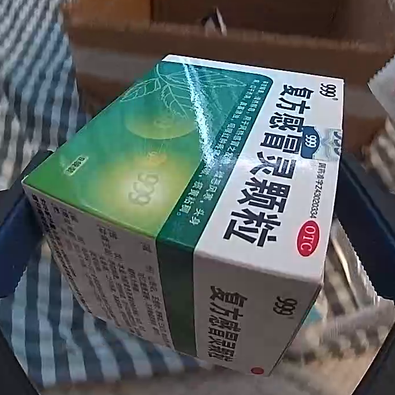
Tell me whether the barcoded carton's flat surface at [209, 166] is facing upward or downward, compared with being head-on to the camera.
up

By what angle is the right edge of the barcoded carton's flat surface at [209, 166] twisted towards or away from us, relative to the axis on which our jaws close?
towards by 1 degree

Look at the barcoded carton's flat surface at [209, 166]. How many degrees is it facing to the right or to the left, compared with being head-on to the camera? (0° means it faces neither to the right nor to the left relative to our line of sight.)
right by 1 degree

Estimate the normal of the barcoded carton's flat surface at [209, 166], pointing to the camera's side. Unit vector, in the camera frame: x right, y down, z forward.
(0.00, -0.64, -0.77)

